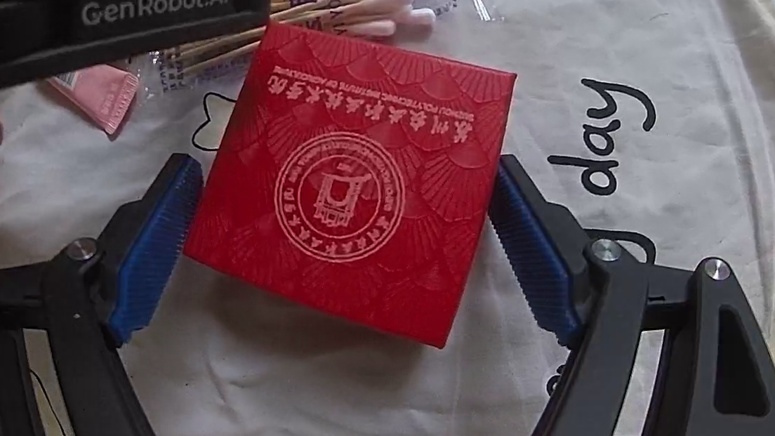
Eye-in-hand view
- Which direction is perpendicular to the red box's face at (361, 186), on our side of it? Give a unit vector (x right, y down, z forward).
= (-0.04, -0.03, -1.00)
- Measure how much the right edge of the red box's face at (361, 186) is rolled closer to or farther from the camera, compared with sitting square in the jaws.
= 9 deg closer
